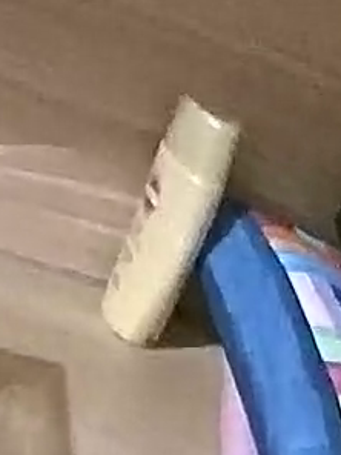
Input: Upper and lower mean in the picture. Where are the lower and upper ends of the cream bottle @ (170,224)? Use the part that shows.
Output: (123,337) and (212,109)
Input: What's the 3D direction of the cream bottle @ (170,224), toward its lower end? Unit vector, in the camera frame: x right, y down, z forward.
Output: [-0.38, 0.86, 0.34]
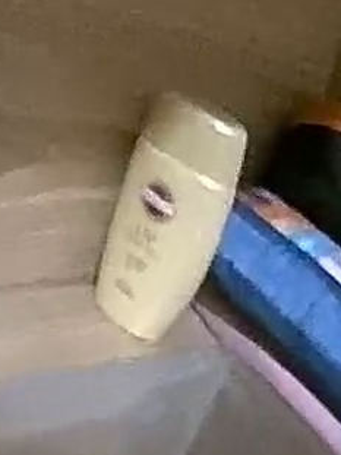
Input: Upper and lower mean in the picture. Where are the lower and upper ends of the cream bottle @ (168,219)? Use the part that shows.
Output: (123,332) and (207,105)
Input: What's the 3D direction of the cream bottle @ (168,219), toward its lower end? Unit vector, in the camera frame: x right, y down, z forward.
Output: [-0.39, 0.86, 0.33]
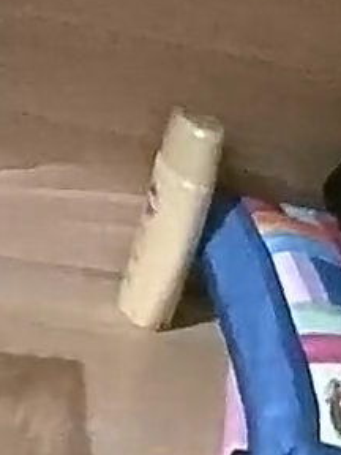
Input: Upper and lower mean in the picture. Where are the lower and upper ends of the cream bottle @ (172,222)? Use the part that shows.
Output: (137,327) and (202,115)
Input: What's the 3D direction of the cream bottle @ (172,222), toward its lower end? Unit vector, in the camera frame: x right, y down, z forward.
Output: [-0.27, 0.86, 0.44]
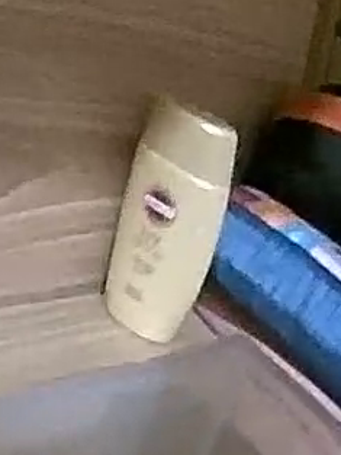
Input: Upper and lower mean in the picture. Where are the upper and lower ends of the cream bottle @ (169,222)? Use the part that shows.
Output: (196,108) and (135,334)
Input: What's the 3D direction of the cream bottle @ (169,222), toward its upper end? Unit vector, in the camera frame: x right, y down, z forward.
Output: [0.32, -0.89, -0.31]
